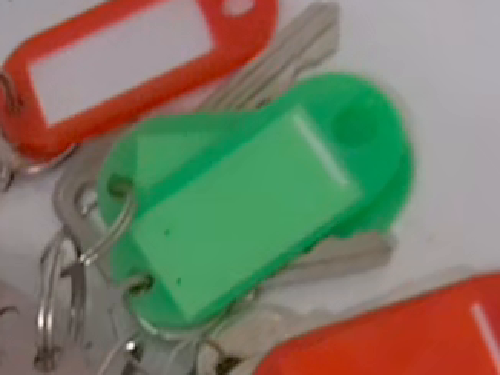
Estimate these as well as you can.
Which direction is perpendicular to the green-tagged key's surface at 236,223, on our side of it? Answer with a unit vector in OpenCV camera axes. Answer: [-0.01, -0.42, -0.91]
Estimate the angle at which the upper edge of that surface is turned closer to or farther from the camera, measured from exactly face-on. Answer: 23 degrees farther
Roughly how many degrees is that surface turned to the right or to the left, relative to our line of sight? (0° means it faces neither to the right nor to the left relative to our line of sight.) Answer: 1 degree left
